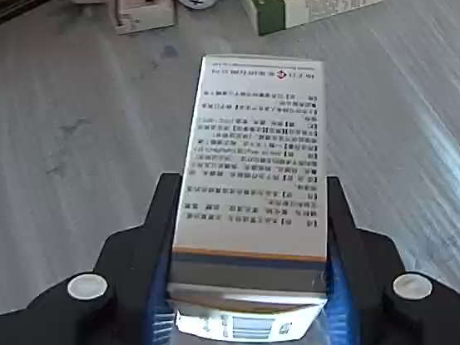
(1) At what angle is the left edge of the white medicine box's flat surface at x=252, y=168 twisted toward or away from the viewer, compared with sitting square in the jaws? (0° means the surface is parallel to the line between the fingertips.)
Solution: away from the viewer by 1°
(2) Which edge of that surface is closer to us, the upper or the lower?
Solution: the lower edge
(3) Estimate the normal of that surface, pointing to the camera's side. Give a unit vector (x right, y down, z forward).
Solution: x=-0.02, y=-0.48, z=-0.88
